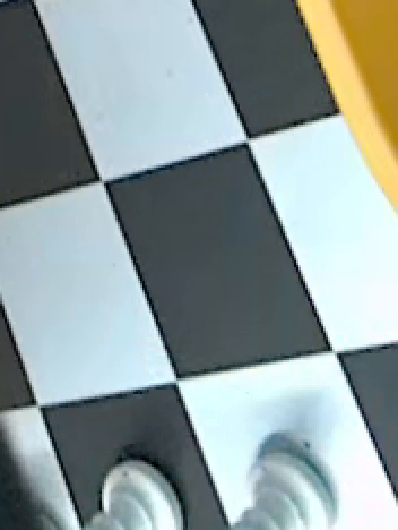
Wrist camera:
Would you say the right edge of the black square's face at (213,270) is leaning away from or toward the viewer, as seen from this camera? toward
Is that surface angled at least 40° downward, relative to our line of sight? no
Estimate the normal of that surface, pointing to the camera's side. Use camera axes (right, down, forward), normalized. (-0.45, 0.30, -0.84)
